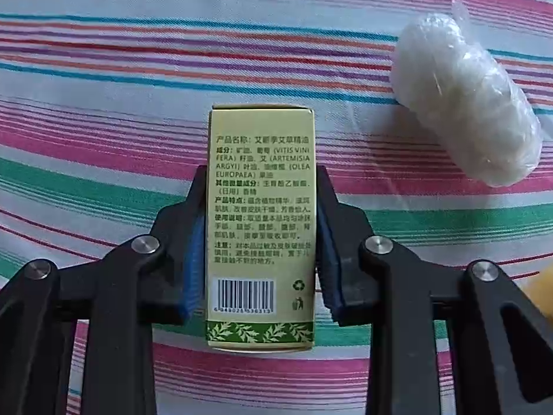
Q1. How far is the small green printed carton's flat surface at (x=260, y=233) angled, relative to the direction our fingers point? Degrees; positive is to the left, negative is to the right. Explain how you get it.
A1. Normal (right, down, forward): [-0.01, -0.02, -1.00]
Fingers: [-0.04, -0.58, 0.82]
Result: 4

